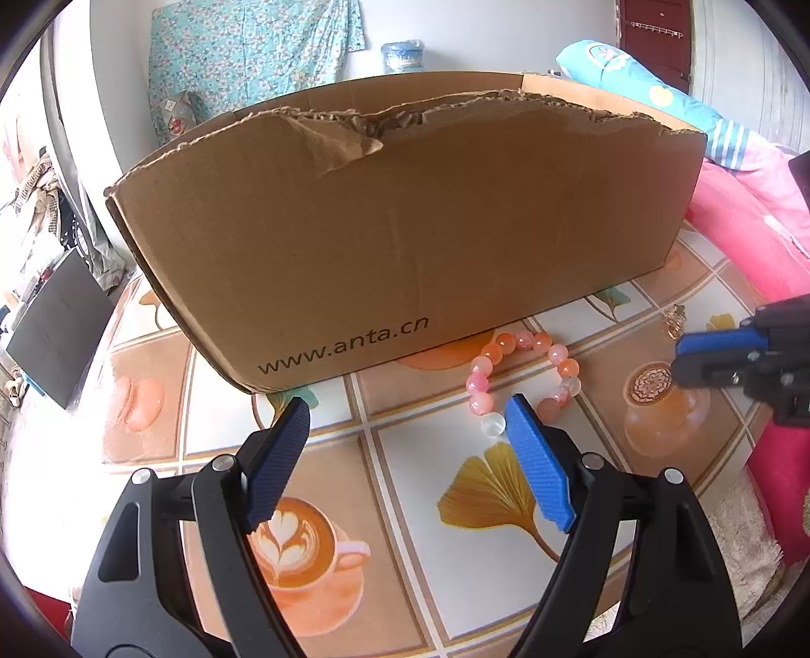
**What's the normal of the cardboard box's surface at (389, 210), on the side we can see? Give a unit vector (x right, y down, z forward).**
[0.30, 0.73, -0.62]

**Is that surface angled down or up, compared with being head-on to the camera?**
down

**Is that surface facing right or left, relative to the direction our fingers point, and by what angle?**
21° right

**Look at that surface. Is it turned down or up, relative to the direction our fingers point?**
down

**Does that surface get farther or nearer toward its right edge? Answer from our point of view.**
farther

